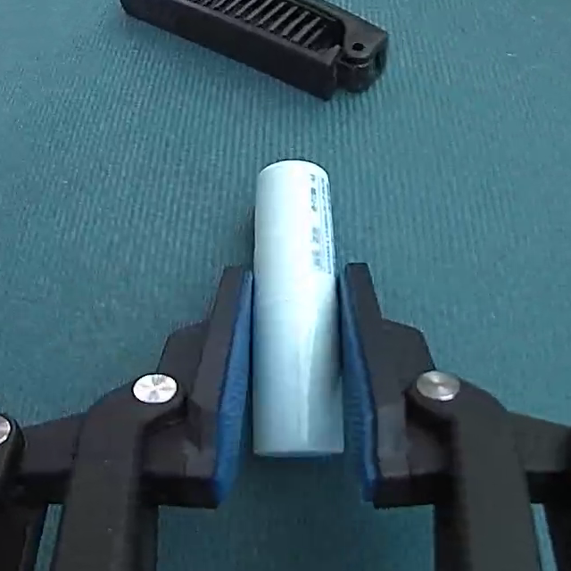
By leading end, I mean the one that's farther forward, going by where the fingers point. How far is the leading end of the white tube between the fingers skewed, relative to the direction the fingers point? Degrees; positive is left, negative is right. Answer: 1
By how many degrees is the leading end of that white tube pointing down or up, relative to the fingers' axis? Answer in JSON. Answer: {"direction": "up", "degrees": 36}
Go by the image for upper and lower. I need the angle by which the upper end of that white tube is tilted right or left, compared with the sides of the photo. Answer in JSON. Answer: {"direction": "left", "degrees": 1}
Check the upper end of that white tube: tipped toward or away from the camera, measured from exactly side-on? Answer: Away.
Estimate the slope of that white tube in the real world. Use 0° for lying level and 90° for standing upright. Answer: 1 degree.
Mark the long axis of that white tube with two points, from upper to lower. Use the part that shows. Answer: (293, 161) and (298, 456)
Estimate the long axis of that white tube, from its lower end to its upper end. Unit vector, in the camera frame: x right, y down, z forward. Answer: (-0.01, -0.91, 0.41)
